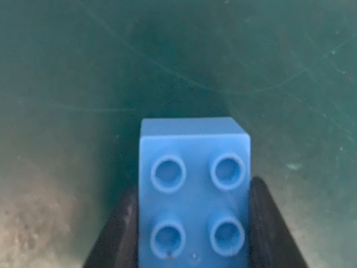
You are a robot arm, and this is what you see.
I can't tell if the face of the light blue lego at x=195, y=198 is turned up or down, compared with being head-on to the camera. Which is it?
down
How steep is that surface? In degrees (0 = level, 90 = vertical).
7°
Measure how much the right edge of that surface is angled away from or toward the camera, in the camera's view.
6° away
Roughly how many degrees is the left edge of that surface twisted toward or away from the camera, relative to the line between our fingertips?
4° toward
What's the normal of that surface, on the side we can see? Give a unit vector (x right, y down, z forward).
(0.05, 0.19, -0.98)
